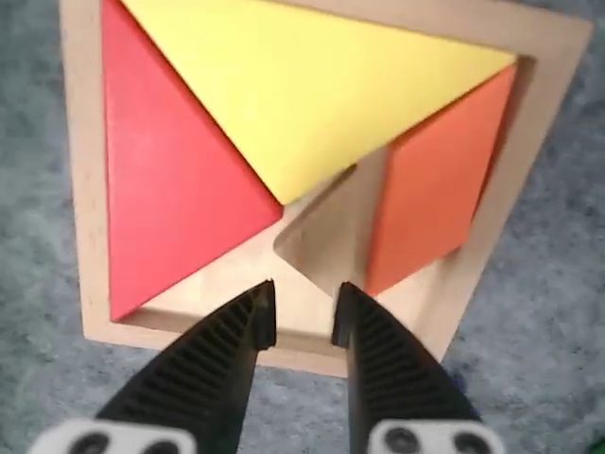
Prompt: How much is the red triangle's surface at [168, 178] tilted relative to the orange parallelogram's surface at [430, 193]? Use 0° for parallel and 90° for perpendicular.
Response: 2°.

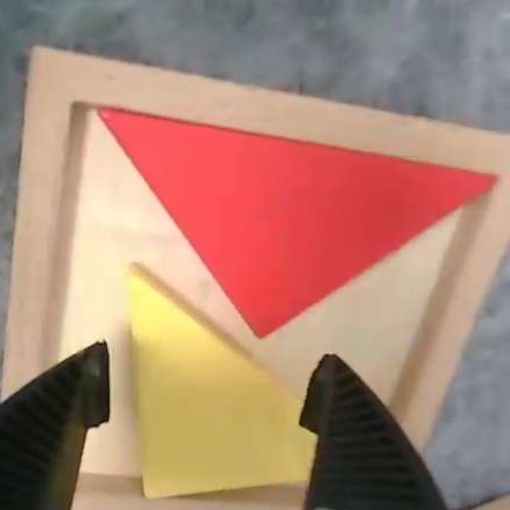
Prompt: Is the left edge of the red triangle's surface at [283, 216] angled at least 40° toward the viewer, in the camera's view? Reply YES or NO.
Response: NO

